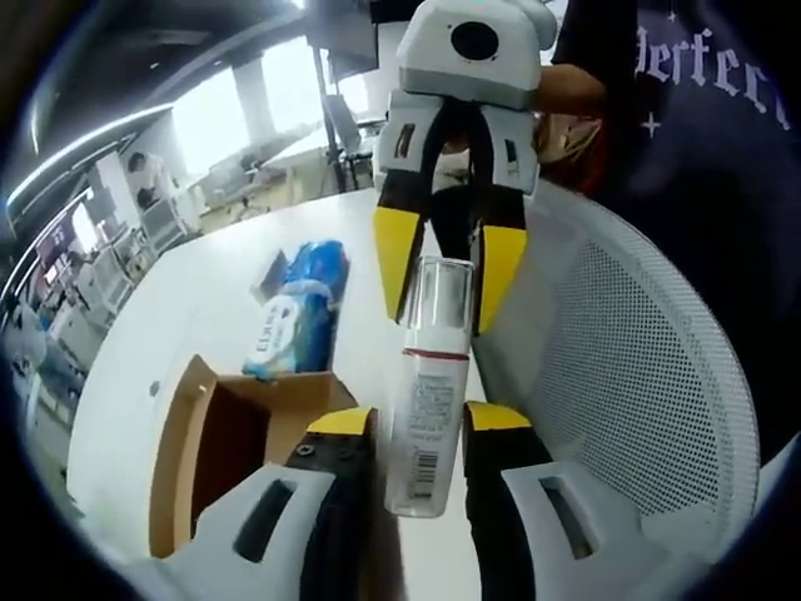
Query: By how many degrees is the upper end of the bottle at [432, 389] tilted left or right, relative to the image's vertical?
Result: Right by 7 degrees
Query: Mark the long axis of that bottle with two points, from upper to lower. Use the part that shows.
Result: [445, 258] and [414, 517]
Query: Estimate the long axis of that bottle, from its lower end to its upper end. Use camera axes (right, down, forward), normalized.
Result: [0.12, -0.98, 0.18]
